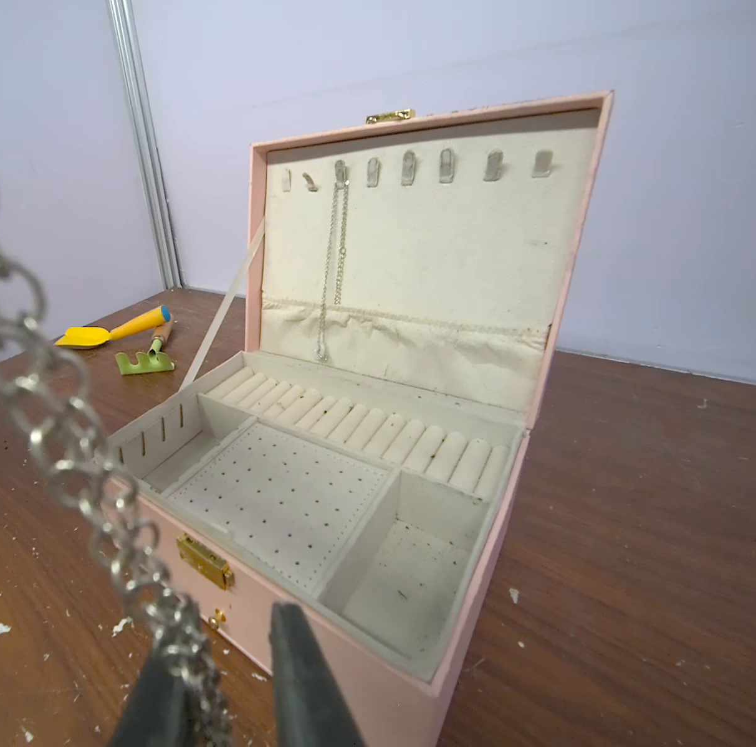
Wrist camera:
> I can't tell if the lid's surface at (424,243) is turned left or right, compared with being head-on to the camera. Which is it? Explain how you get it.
Normal (right, down, forward): x=-0.38, y=0.28, z=-0.88
Result: Left.
